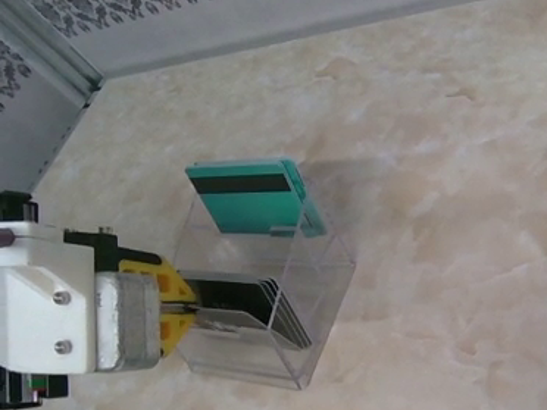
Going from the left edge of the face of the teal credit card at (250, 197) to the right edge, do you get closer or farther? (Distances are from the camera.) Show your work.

Normal (right, down, forward): (-0.61, 0.46, -0.64)
Result: Closer.

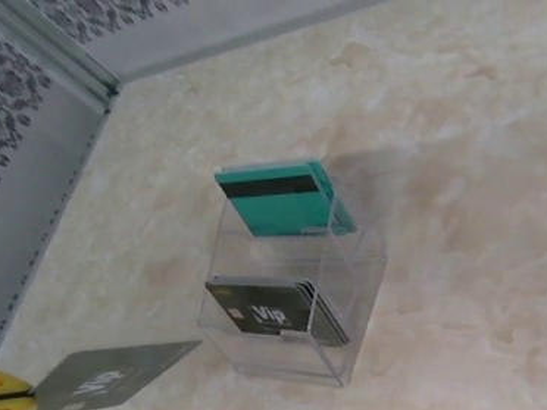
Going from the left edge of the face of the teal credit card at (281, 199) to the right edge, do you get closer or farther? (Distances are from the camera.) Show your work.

Normal (right, down, forward): (-0.59, 0.54, -0.60)
Result: Closer.

